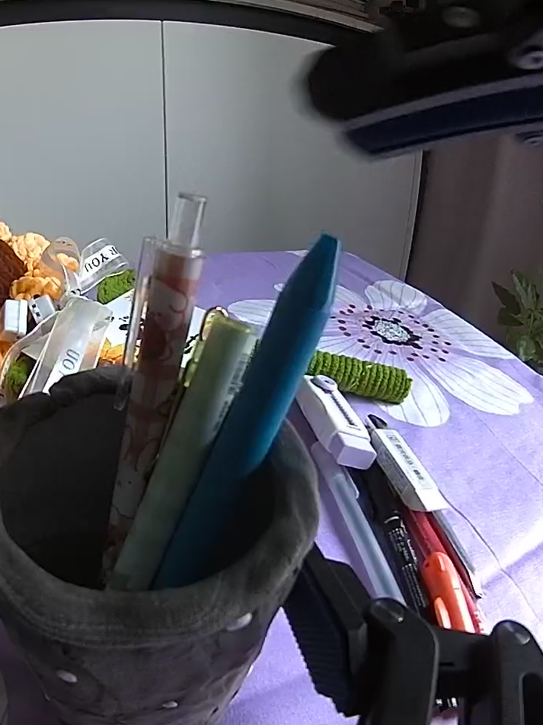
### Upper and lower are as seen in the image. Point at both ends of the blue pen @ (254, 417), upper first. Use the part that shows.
(331, 236) and (164, 593)

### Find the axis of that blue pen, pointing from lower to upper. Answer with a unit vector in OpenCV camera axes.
(0.39, -0.88, -0.26)

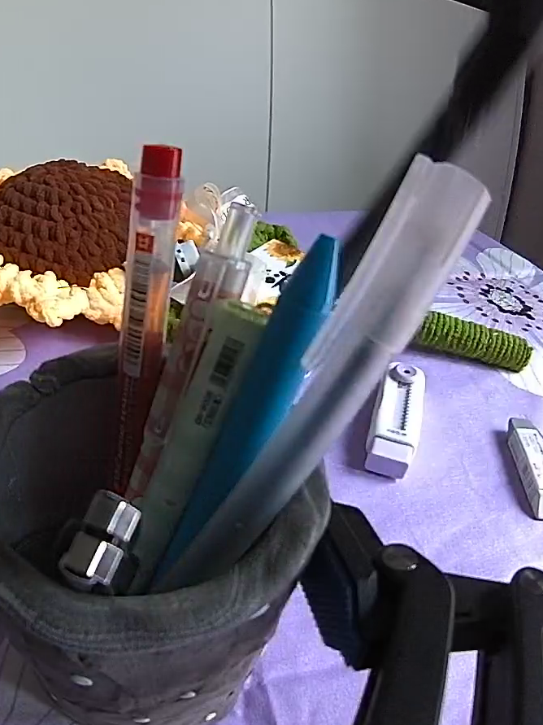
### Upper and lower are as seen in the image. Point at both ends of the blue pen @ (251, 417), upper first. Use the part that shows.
(334, 238) and (154, 589)

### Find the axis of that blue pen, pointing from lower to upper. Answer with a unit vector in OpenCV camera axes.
(0.43, -0.88, -0.19)

